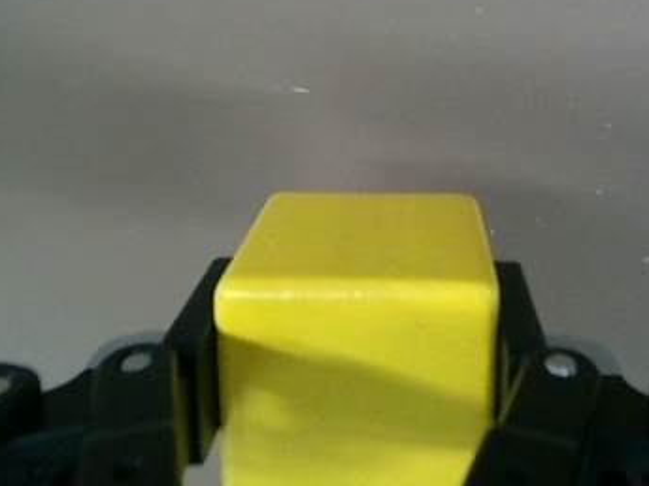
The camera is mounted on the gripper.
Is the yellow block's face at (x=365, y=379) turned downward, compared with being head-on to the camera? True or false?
true
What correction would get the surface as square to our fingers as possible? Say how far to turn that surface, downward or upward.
turn it 1 deg upward
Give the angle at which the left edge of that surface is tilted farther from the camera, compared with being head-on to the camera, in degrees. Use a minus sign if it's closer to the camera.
3
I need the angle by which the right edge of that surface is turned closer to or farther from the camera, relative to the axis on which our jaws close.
1 deg farther from the camera
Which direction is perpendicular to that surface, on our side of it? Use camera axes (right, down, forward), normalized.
x=-0.10, y=0.39, z=-0.92
